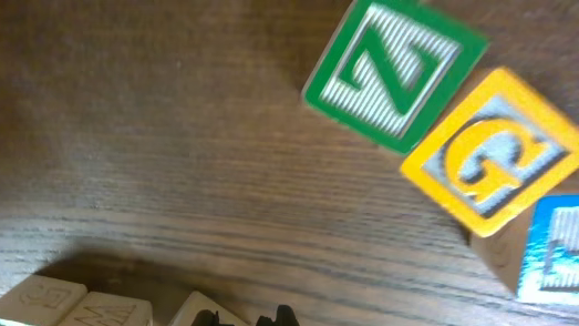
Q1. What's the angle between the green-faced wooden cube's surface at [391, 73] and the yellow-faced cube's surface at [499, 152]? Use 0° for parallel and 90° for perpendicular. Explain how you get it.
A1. Normal (right, down, forward): [-0.03, 0.22, -0.98]
Other normal: [-0.03, 0.23, -0.97]
Result: 1°

